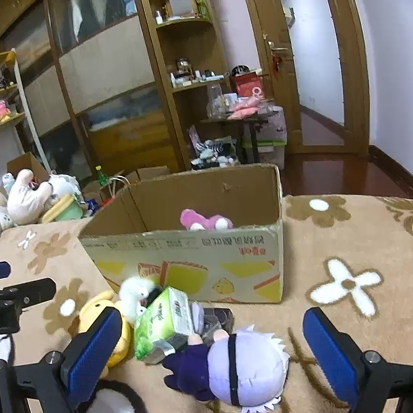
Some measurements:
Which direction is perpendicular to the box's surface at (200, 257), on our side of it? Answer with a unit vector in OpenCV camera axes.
[-0.21, 0.54, -0.82]
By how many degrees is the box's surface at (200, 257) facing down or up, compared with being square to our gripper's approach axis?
Down by 28°.
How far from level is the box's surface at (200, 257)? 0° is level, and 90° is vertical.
90°.
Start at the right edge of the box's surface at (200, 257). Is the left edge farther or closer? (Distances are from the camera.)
Farther.
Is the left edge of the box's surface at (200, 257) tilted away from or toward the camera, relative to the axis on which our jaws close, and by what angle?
Away by 11°.
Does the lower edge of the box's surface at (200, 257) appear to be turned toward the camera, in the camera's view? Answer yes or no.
No.
